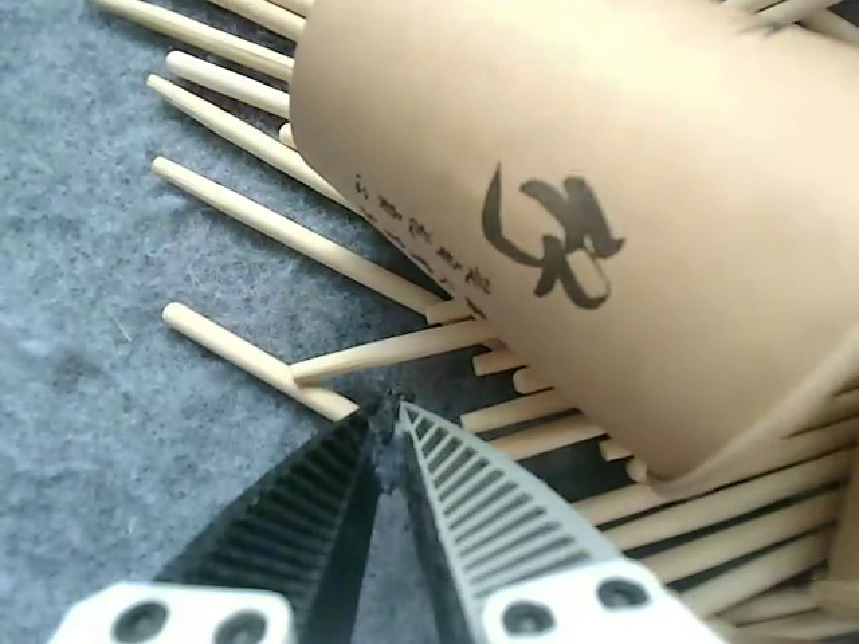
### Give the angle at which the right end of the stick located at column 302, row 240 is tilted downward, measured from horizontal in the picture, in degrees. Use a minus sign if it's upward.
27

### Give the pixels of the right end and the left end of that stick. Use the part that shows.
column 433, row 306 and column 152, row 163

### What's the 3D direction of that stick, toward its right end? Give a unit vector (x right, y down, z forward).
[0.89, 0.45, -0.06]

